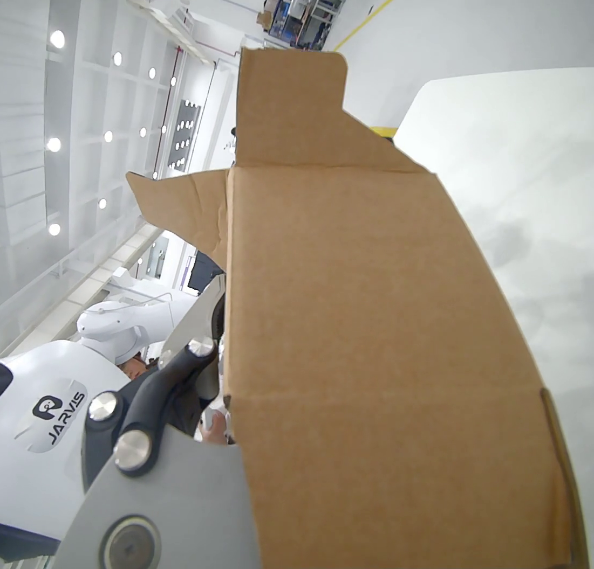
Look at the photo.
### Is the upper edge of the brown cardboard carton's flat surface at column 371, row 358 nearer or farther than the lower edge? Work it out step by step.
Normal (right, down, forward): [0.23, -0.47, -0.85]
Result: Farther.

